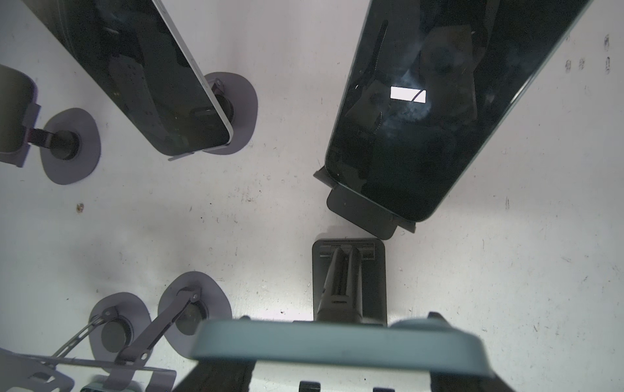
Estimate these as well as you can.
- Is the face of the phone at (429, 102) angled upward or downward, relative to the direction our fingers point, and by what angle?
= downward by 7°
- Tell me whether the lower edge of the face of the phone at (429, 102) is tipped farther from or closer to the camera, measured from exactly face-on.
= farther from the camera
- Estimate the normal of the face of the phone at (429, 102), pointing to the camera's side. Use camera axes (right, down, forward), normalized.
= (-0.43, 0.48, -0.77)
